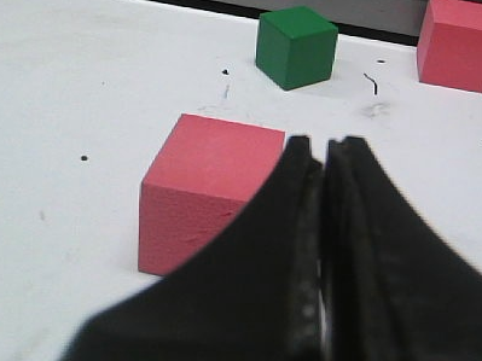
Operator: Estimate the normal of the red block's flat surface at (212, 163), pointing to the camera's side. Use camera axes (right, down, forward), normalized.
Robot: (0.08, -0.77, -0.63)
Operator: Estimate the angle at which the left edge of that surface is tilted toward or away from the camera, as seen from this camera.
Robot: toward by 5°
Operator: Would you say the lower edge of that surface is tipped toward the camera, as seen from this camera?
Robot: yep
